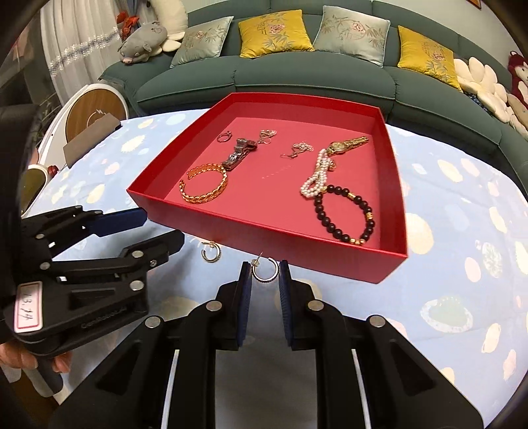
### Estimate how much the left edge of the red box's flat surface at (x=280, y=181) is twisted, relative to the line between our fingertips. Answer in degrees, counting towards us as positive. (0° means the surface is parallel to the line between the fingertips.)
-6

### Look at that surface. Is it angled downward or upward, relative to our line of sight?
up

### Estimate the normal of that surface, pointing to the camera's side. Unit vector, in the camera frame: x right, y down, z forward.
[-0.10, -0.60, -0.79]

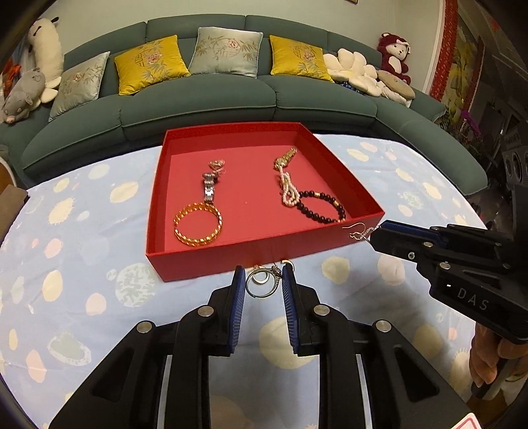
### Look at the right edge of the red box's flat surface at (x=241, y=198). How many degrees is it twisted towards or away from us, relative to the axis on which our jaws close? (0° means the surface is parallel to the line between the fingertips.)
6° away

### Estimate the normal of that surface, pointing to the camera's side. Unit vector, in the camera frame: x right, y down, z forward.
[0.11, -0.68, -0.72]

